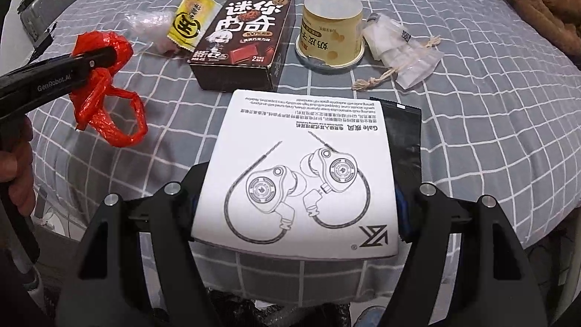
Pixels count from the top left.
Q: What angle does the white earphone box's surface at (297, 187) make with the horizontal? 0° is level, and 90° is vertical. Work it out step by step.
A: Normal (right, down, forward): (-0.01, -0.42, -0.91)
Up: (-0.02, -0.39, -0.92)
Result: 2°
